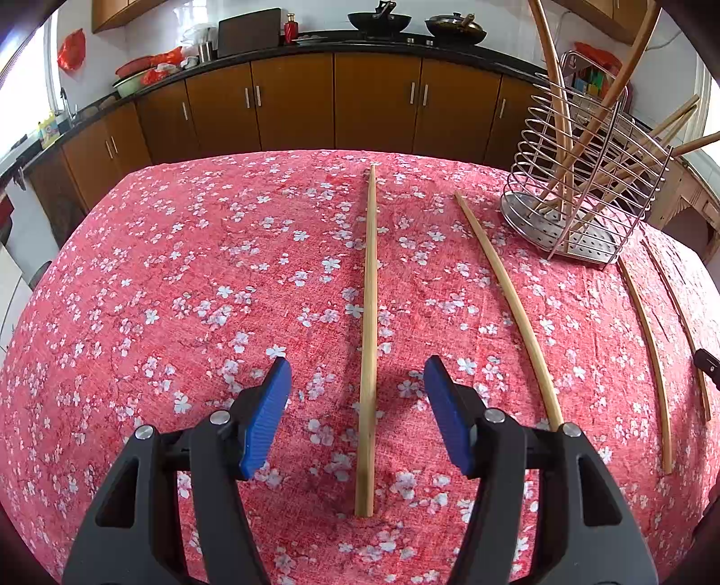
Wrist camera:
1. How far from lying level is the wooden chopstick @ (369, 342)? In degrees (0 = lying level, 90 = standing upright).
0°
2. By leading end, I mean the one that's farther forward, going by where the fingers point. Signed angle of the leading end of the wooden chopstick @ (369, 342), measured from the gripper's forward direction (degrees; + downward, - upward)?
-37
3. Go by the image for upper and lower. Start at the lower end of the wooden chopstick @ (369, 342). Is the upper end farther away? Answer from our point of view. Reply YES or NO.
YES
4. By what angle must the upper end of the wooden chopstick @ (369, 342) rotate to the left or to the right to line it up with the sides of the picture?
Turn it 1° left
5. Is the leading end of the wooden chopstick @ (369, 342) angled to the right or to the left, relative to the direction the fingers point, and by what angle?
3° right
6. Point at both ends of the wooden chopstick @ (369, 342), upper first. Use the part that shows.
(371, 164) and (363, 517)
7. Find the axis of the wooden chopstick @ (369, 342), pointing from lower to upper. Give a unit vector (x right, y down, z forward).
x=0.04, y=-0.79, z=0.62
